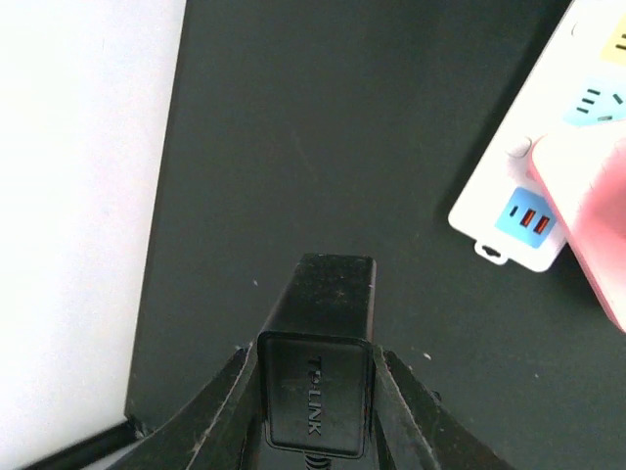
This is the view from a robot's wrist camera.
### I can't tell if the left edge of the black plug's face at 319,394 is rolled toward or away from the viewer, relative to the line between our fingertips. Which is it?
Away

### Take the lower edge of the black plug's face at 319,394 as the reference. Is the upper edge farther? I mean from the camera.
Nope

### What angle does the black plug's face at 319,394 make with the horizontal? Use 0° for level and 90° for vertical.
26°

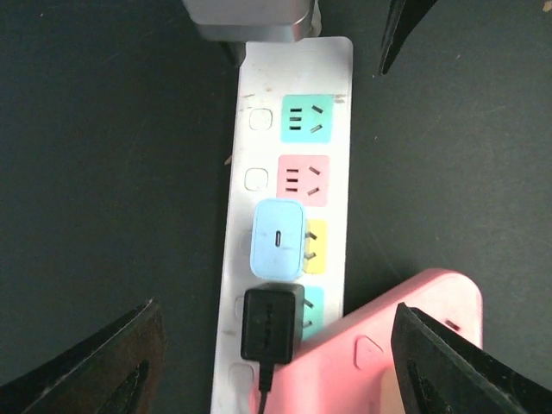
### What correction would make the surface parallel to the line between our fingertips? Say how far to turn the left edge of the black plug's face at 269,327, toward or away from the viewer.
Turn it 4° toward the viewer

